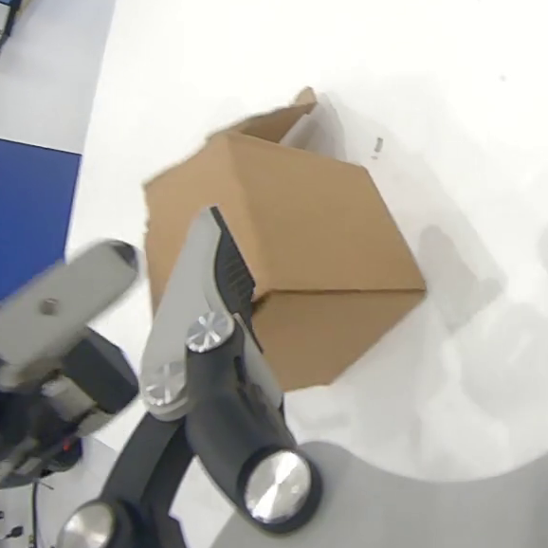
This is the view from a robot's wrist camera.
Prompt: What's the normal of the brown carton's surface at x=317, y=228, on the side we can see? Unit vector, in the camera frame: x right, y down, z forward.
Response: (0.49, -0.57, -0.66)

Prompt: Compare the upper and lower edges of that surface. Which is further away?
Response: Upper.

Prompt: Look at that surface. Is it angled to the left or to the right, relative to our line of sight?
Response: Right.

